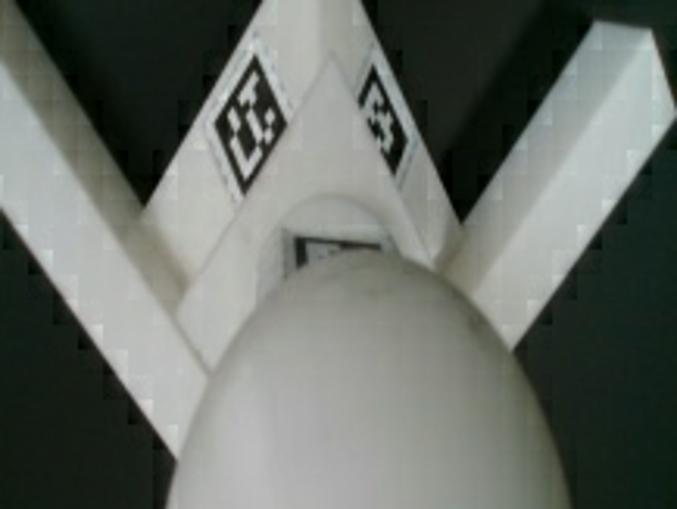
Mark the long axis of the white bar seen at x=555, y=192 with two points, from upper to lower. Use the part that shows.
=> x=654, y=39 and x=470, y=321
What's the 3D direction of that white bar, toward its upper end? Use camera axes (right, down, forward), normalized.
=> x=0.74, y=-0.67, z=-0.06
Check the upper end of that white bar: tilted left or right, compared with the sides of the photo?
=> right
